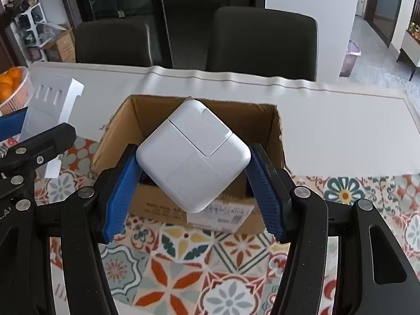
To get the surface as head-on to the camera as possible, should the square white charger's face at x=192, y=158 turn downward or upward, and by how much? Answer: Turn it 3 degrees upward.
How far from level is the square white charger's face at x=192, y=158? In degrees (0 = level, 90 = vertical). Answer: 36 degrees.
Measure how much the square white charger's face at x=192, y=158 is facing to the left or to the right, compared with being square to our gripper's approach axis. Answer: 4 degrees to the left.
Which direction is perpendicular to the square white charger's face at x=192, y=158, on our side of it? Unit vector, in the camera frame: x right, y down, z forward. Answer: (0.02, 0.04, -1.00)
